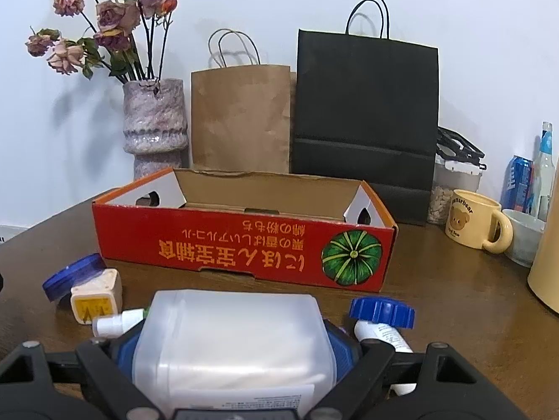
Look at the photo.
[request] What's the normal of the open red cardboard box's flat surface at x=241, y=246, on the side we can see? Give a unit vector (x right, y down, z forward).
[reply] x=-0.11, y=0.33, z=-0.94
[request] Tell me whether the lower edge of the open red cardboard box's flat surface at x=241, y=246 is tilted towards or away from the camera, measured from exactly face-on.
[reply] Away
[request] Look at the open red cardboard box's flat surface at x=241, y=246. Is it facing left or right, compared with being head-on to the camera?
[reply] Left
